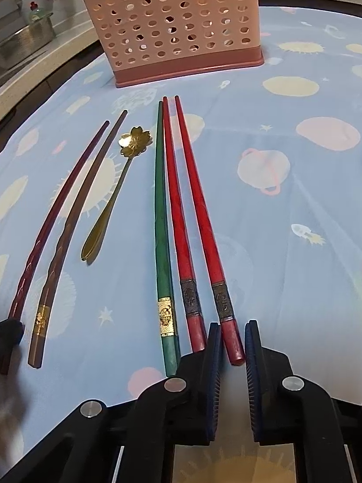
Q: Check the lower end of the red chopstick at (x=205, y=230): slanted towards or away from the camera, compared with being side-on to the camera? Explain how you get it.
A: Ends: lower (x=238, y=365); upper (x=176, y=95)
Axis, upper to lower (right, down, forward): [0.14, 0.82, -0.56]
Result: towards the camera
